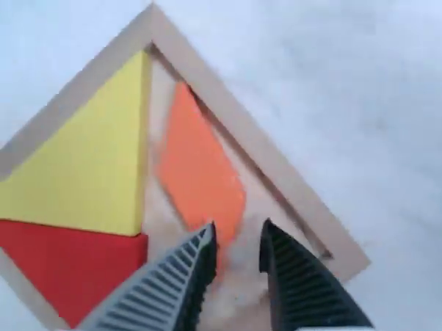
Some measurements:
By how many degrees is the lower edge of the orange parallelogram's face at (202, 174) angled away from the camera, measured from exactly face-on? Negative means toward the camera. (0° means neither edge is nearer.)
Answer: 6
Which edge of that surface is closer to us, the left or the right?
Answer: the right edge
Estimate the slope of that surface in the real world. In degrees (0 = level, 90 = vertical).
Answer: 2°
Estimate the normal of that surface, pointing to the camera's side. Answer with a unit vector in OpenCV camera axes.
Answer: x=-0.13, y=0.08, z=-0.99
